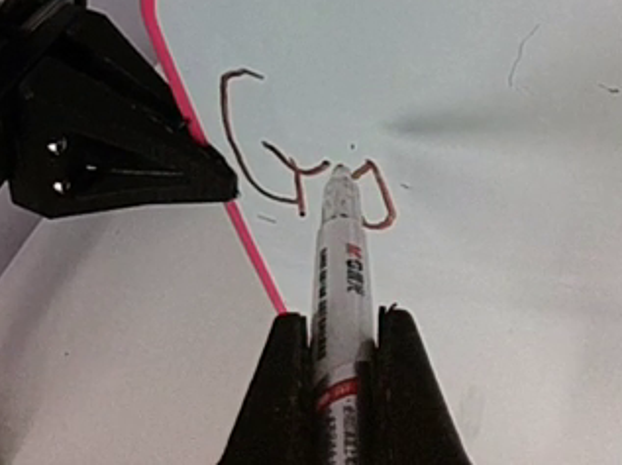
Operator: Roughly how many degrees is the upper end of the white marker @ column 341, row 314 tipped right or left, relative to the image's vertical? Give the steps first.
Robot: Ends: upper column 344, row 165; lower column 339, row 464
Result: 1 deg right
